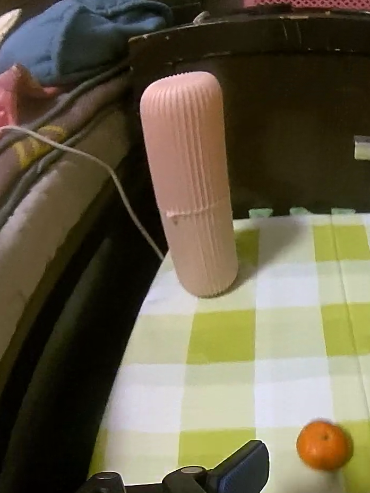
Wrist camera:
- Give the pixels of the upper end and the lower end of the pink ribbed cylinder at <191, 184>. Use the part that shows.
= <180, 73> and <211, 296>
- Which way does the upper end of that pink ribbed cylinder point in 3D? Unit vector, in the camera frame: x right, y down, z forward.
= [-0.20, -0.80, -0.57]
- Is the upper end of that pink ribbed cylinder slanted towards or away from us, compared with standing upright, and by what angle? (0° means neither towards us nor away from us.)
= away by 1 degree
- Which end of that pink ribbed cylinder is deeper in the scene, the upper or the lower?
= lower
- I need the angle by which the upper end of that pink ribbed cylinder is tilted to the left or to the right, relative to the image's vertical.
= left by 8 degrees
